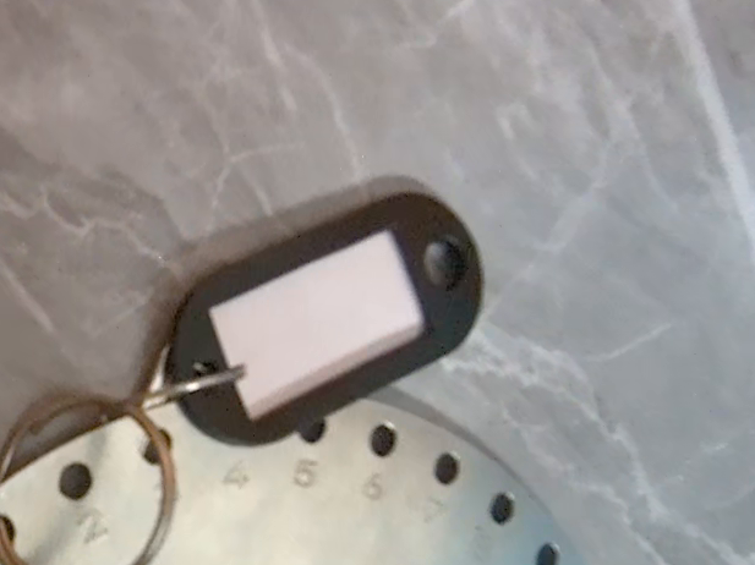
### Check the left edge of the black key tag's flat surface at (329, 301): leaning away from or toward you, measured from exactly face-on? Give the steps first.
Normal (right, down, forward): [0.63, -0.11, -0.77]
Result: Toward

